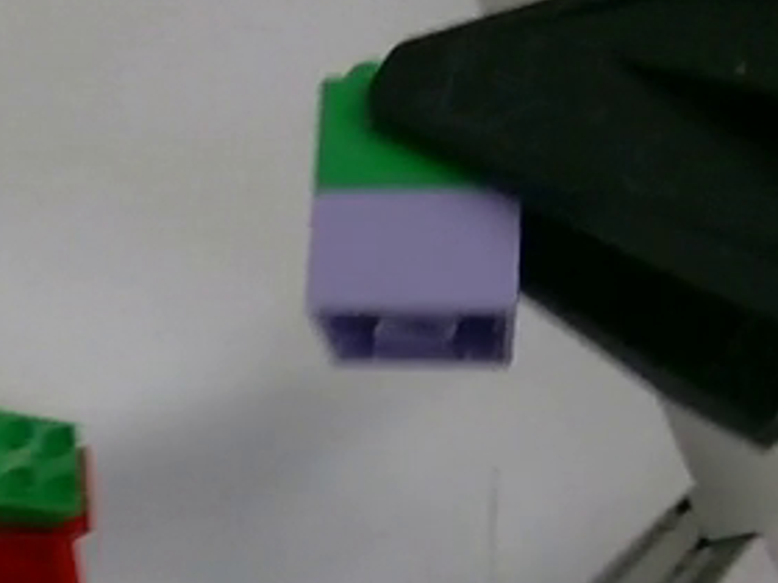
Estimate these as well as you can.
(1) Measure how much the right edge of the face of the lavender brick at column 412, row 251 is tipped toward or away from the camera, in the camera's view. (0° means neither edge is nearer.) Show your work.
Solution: Normal (right, down, forward): x=-0.04, y=-0.42, z=-0.91
Result: 1 degree toward
